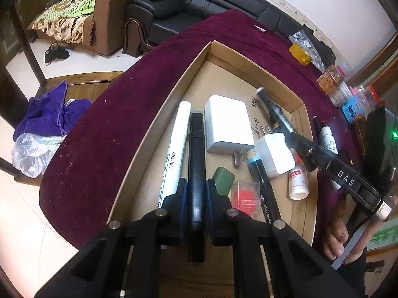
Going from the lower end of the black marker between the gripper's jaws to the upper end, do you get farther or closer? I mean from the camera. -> Farther.
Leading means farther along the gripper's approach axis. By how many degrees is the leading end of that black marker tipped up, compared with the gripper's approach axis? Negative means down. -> 39
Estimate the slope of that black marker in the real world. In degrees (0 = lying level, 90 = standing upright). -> 11°.
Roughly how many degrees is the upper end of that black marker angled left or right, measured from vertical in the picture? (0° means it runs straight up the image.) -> 0°.
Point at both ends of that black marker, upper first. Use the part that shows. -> (197, 112) and (196, 262)
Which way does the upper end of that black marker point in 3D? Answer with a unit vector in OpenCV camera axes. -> (0.00, -0.84, 0.54)
